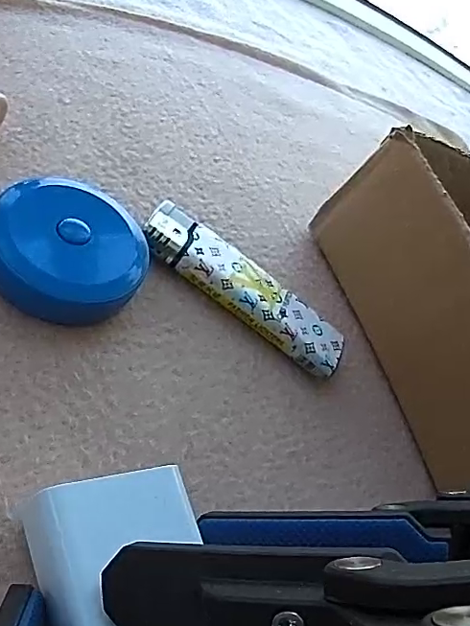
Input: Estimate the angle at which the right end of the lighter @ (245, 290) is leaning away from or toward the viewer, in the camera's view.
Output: 7 deg away from the viewer
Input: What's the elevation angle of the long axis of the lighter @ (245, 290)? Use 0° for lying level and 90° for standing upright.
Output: 0 deg
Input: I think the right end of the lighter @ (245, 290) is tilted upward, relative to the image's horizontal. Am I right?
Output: No
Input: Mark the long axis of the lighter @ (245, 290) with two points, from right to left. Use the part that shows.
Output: (339, 365) and (148, 219)
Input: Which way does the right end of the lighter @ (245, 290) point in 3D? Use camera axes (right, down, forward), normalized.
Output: [0.79, 0.60, 0.13]
